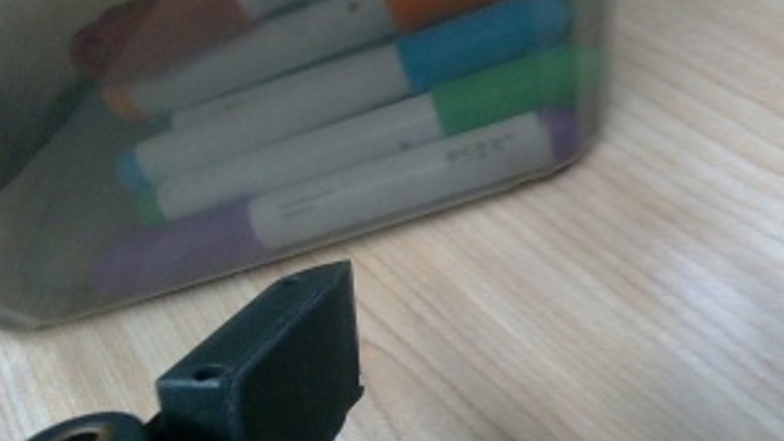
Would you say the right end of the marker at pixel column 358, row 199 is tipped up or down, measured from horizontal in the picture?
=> up
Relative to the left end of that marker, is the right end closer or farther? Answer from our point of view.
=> closer
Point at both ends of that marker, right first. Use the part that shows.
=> column 579, row 127 and column 93, row 286
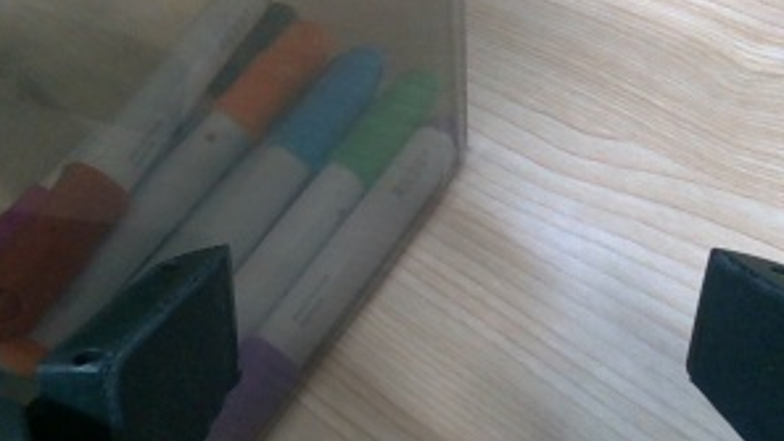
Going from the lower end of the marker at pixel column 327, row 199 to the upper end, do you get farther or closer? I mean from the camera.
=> farther
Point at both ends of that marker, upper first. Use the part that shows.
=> column 429, row 73 and column 225, row 327
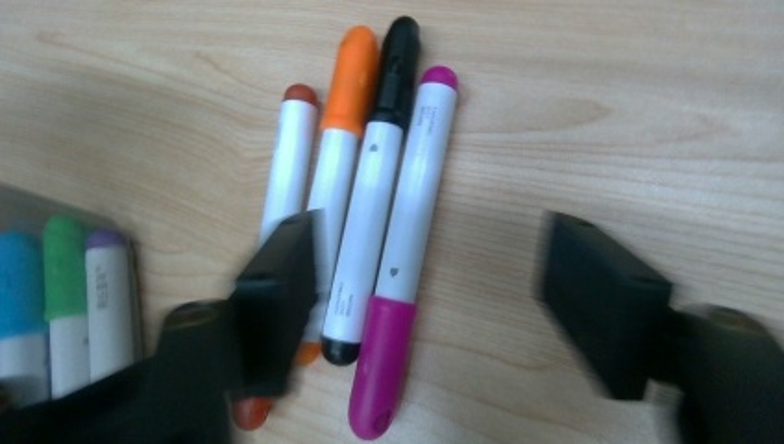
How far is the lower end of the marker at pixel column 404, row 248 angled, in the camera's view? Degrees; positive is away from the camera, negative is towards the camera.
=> -6
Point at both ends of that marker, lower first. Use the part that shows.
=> column 365, row 438 and column 442, row 67
